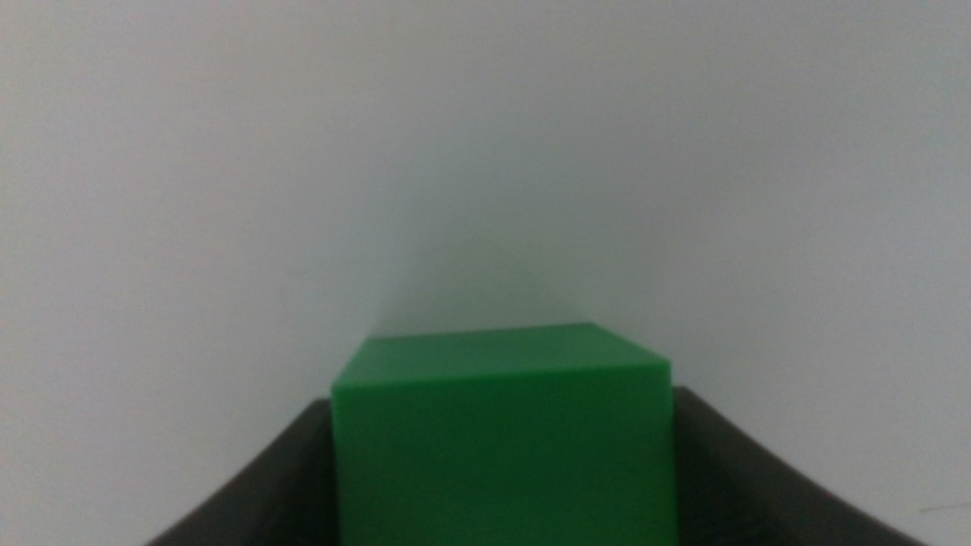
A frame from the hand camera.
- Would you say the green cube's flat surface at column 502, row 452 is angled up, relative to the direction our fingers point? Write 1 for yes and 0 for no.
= 1
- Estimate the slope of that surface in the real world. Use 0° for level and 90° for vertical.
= 3°.
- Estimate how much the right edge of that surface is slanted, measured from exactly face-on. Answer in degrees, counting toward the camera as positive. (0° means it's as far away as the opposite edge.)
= -6
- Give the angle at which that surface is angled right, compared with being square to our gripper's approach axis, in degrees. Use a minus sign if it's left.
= 6
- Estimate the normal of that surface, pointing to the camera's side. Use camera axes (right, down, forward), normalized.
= x=0.08, y=-0.05, z=-1.00
